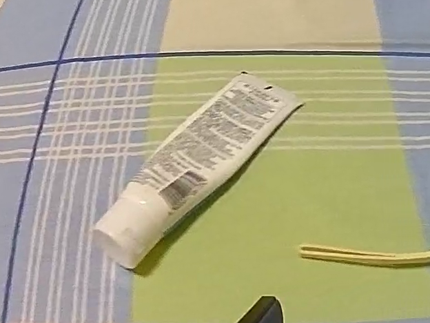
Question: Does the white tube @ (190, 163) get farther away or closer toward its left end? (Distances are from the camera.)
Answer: Closer

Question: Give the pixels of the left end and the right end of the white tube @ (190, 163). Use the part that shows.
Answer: (103, 250) and (281, 80)

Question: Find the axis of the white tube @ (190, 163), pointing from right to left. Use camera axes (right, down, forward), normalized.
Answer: (-0.59, 0.57, -0.57)

